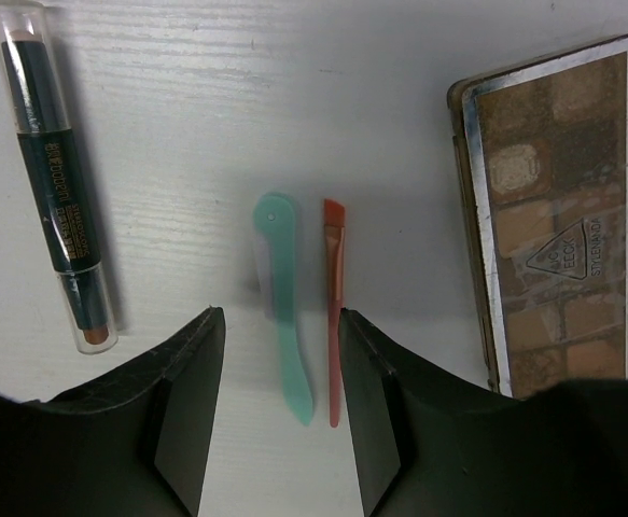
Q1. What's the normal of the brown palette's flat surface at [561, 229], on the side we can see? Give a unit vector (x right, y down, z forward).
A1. x=0.02, y=0.41, z=-0.91

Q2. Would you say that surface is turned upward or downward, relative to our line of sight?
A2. Down.

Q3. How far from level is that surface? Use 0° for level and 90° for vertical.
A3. 0°.

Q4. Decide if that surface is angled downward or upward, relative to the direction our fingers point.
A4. Up.

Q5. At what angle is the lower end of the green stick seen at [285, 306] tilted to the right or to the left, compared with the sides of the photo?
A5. 7° right.

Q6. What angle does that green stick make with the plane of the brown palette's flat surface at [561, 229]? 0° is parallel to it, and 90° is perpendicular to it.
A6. 0°.

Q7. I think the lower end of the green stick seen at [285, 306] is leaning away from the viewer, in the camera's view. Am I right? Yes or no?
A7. Yes.

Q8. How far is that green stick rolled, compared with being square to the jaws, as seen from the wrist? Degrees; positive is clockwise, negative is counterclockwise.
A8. -6

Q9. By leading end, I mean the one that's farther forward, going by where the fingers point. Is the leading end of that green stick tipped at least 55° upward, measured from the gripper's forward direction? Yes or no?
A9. Yes.

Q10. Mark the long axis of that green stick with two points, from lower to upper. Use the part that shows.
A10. [300, 425] and [271, 192]

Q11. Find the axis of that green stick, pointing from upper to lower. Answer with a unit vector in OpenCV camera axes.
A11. x=0.08, y=0.91, z=0.41

